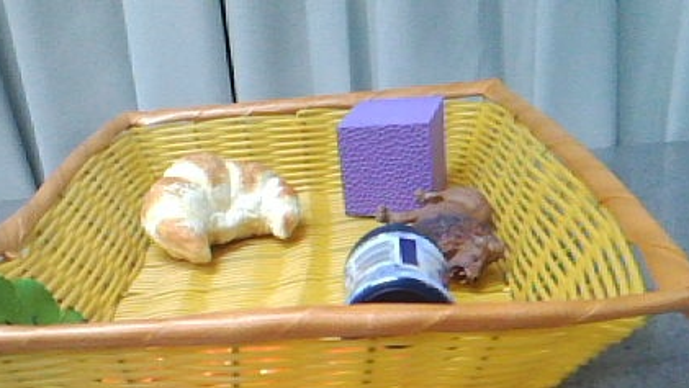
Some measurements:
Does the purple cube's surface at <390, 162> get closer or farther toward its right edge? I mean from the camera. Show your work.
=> Normal (right, down, forward): (-0.27, 0.34, -0.90)
Result: Closer.
